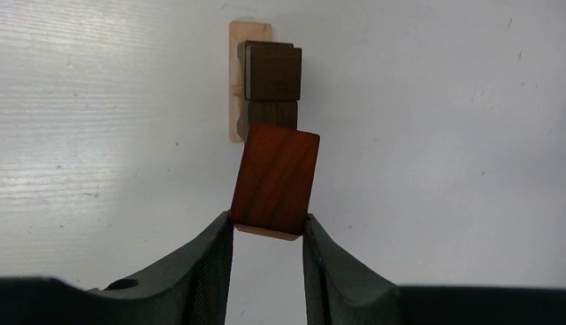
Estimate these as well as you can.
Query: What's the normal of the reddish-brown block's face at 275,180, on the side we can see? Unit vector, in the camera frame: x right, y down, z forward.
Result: [0.09, -0.17, -0.98]
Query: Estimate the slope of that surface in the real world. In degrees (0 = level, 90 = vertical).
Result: 27 degrees
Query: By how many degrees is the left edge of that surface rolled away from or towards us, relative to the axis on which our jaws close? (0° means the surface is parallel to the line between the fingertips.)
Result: 5 degrees towards
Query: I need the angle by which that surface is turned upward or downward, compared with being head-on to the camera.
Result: 7 degrees up
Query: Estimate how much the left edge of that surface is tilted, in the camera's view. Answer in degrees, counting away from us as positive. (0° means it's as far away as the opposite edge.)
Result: -4
